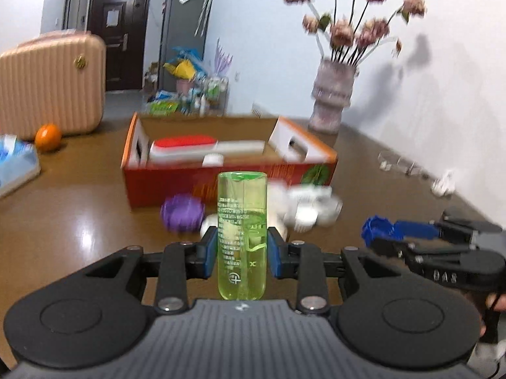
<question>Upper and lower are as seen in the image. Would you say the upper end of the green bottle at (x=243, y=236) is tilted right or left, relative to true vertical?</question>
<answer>Left.</answer>
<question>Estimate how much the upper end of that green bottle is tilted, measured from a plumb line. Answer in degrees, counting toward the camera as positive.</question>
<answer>-33</answer>
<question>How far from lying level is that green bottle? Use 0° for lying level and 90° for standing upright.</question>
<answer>56°.</answer>
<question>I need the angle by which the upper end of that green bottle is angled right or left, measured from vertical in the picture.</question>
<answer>2° right.</answer>
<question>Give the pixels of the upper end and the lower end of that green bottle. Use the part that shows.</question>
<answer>(x=245, y=171) and (x=241, y=300)</answer>
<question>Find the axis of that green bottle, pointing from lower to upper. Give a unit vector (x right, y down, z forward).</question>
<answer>(0.03, -1.00, 0.03)</answer>
